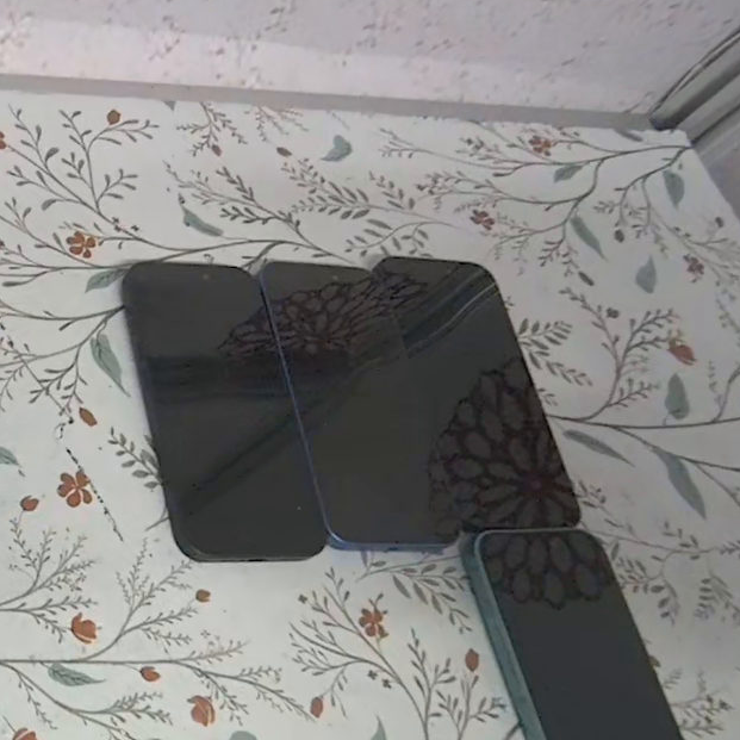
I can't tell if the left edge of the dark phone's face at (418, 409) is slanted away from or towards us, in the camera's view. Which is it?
Towards us

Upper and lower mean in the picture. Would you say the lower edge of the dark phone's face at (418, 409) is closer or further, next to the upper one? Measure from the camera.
Closer

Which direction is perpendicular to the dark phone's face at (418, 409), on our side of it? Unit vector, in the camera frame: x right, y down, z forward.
(0.58, -0.51, -0.63)

